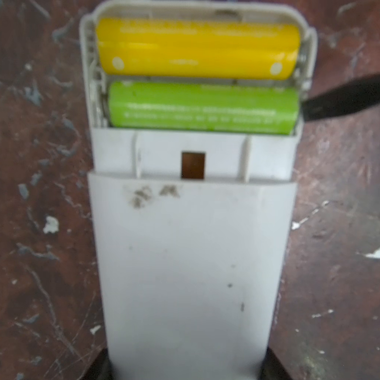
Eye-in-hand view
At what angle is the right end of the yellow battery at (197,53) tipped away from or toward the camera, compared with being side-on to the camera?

Away by 1°

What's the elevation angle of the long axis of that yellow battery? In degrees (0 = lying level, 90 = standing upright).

1°

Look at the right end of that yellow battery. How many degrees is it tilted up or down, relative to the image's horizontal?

Down by 5°

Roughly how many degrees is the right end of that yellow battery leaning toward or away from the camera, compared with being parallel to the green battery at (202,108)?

0°

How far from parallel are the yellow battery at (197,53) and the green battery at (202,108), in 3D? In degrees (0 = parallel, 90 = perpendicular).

3°

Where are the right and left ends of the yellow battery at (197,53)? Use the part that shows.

(296,62) and (97,44)

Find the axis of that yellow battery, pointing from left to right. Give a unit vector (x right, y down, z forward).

[1.00, 0.07, 0.02]

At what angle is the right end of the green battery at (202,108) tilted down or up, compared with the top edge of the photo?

Down by 2°

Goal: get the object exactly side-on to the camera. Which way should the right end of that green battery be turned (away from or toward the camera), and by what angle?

Turn it toward the camera by 2°

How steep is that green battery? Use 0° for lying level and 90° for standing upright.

0°

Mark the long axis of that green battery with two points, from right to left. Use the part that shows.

(298,111) and (108,105)

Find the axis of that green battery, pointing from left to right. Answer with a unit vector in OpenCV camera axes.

[1.00, 0.03, 0.00]

